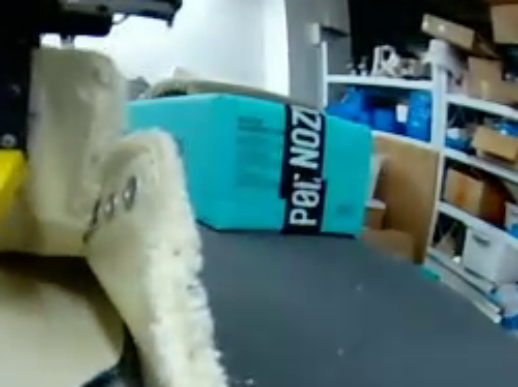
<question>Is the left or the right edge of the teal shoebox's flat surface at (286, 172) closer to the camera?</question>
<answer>left</answer>
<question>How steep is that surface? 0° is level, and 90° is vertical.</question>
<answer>89 degrees</answer>
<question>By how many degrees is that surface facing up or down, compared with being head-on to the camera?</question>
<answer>down by 11 degrees</answer>
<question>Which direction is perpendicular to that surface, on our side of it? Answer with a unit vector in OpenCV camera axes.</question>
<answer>(0.54, 0.19, -0.82)</answer>
